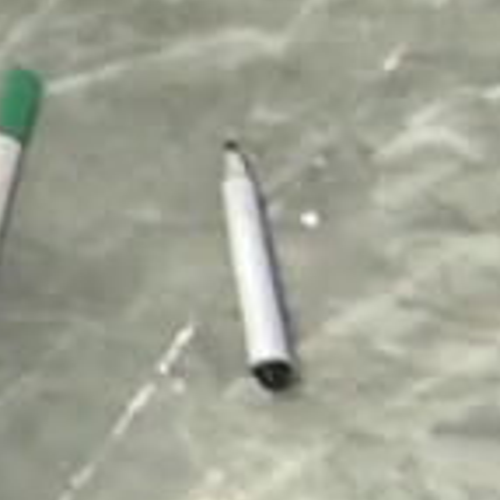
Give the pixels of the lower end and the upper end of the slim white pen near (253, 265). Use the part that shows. (276, 390) and (230, 141)
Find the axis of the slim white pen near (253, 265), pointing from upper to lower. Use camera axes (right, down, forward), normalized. [0.13, 0.78, -0.61]
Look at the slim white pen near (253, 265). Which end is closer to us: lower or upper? lower
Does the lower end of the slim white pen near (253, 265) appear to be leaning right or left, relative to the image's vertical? right
